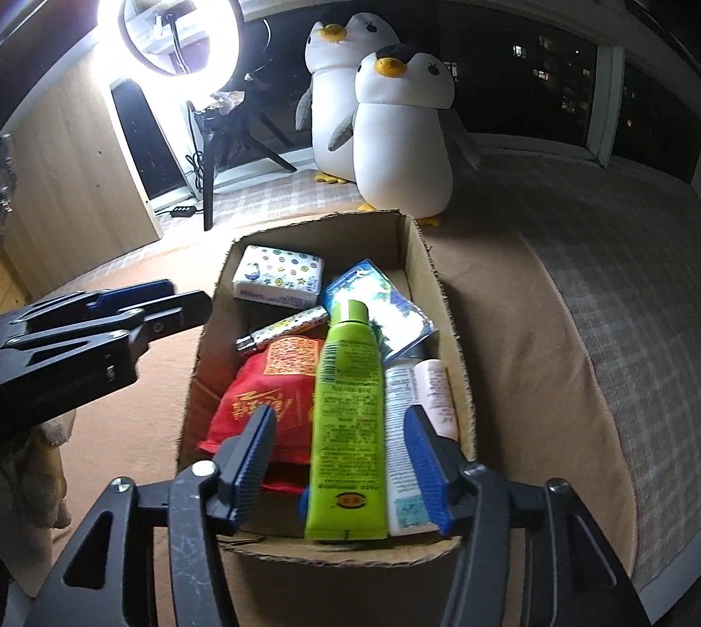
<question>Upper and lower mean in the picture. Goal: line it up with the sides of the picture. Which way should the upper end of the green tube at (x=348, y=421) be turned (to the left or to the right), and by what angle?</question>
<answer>Turn it to the left by 1°</answer>
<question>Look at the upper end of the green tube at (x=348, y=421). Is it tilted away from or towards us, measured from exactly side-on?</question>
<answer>Away from us</answer>
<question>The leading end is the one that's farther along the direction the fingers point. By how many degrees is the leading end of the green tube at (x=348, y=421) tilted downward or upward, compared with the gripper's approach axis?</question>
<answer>Upward by 48°</answer>
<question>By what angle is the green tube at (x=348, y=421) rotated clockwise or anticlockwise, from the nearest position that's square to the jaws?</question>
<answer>Clockwise by 2°</answer>
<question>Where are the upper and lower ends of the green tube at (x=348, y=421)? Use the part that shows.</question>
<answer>(x=349, y=300) and (x=346, y=541)</answer>
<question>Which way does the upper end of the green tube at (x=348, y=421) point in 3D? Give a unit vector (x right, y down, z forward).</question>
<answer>x=0.00, y=-0.85, z=0.53</answer>
